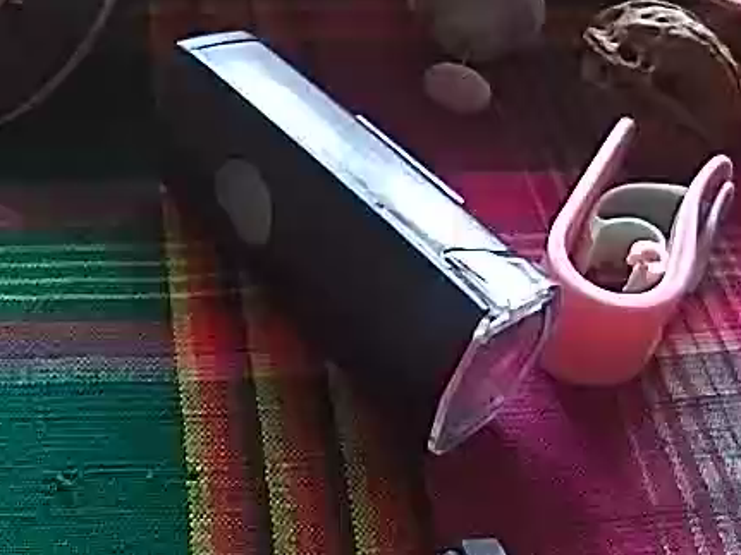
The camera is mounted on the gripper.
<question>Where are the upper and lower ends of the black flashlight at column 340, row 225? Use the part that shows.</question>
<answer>column 168, row 49 and column 507, row 405</answer>
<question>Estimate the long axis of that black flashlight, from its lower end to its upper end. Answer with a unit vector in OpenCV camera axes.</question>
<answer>(-0.61, -0.65, 0.45)</answer>
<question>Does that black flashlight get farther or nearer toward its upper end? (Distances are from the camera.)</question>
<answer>farther</answer>
